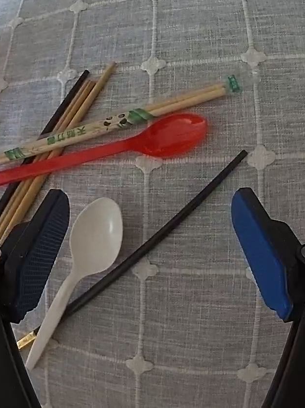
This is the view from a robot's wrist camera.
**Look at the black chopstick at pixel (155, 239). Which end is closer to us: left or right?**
the right end

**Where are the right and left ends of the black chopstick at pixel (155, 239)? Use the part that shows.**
(245, 150) and (59, 318)

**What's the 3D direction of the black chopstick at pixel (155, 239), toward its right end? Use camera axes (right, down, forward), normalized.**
[0.71, -0.68, -0.15]

